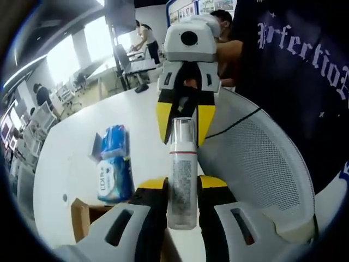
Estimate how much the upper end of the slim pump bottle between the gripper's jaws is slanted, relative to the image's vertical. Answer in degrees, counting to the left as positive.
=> 0
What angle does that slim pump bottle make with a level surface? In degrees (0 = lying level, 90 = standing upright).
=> 17 degrees
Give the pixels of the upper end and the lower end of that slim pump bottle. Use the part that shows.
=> [183, 117] and [182, 230]
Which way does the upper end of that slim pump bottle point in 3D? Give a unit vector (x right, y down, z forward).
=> x=0.03, y=-0.91, z=0.42
